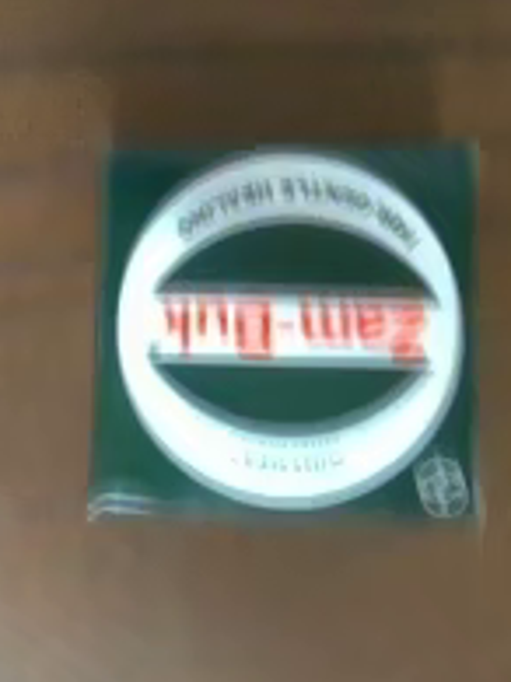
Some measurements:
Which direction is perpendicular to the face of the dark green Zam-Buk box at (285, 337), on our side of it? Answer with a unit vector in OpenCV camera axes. [0.08, -0.08, -0.99]
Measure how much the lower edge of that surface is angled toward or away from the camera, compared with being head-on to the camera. Toward by 5°.
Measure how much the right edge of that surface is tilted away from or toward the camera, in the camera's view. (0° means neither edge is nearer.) Away by 6°.
